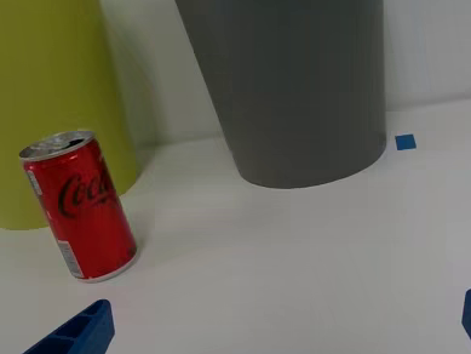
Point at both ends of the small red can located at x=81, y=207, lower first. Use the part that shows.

x=110, y=277 and x=52, y=136

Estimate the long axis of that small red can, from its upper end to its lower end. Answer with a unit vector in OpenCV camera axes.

x=0.23, y=0.89, z=0.39

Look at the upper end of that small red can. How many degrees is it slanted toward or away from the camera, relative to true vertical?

0°

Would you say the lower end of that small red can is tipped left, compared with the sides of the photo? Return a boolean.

False

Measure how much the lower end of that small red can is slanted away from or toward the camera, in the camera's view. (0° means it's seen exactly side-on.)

Away by 22°

